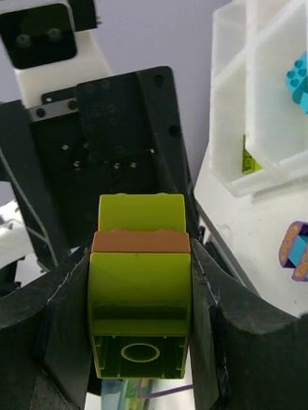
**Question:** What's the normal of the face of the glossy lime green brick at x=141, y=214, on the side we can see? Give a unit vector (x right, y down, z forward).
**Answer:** x=0.02, y=-0.38, z=-0.92

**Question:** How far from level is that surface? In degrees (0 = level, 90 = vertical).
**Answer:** 74°

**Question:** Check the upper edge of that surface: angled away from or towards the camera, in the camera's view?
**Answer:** away

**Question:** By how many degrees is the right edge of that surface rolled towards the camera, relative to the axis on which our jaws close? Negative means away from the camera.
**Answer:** -2

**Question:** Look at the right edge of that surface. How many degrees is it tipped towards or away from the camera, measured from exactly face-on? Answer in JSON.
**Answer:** {"direction": "none", "degrees": 0}

